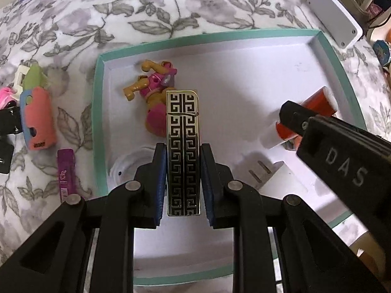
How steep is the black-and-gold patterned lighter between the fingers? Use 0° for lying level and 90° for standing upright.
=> 9°
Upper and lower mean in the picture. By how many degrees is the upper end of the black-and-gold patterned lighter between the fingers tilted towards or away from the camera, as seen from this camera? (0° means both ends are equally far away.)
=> 2° towards the camera
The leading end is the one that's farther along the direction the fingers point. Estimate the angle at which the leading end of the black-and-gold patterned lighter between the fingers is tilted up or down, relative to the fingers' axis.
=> 60° up
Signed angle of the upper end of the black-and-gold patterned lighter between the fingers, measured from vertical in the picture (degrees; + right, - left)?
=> -2
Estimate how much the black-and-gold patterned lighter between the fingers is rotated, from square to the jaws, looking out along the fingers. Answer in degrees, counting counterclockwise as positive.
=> 2
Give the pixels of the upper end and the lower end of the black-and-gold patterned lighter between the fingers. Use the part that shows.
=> (181, 89) and (185, 216)
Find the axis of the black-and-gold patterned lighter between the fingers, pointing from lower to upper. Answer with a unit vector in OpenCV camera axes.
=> x=-0.04, y=-1.00, z=0.00
